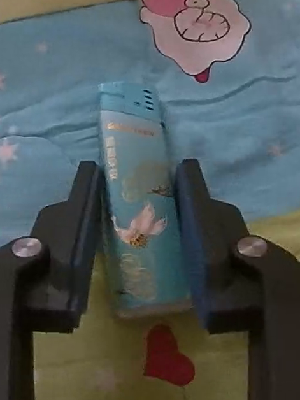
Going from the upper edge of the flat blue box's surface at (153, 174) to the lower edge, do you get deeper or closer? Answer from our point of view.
Closer
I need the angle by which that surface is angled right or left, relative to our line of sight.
Right by 10 degrees
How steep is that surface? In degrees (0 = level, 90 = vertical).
9 degrees
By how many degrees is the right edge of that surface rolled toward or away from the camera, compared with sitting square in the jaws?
Away by 7 degrees
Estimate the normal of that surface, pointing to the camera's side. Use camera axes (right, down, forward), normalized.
(0.15, -0.41, -0.90)
